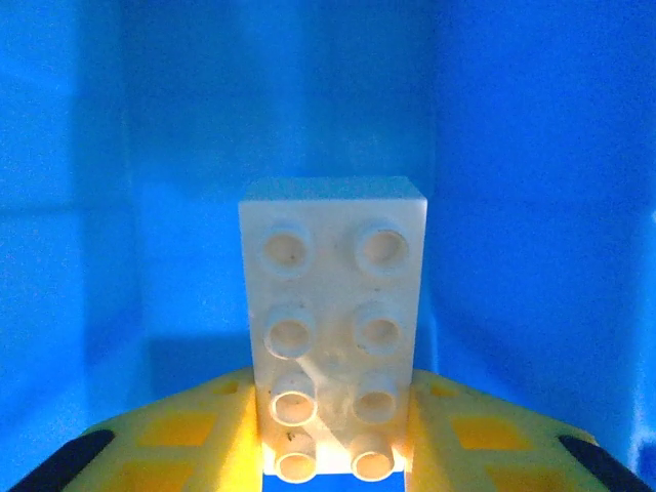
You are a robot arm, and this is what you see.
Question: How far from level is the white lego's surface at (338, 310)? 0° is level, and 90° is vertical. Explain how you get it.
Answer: Normal (right, down, forward): x=0.02, y=0.31, z=-0.95
Up: x=0.07, y=0.17, z=-0.98
Result: 9°.

